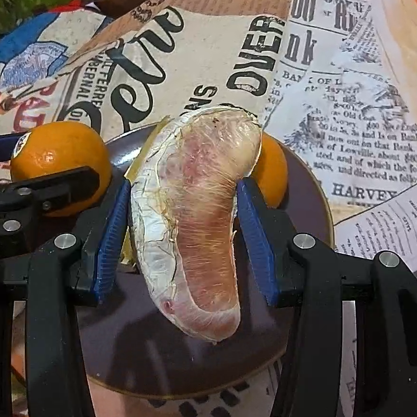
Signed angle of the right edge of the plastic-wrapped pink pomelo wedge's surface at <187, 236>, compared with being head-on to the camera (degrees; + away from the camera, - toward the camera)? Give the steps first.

Normal (right, down, forward): [0.29, -0.23, -0.93]
Result: 13

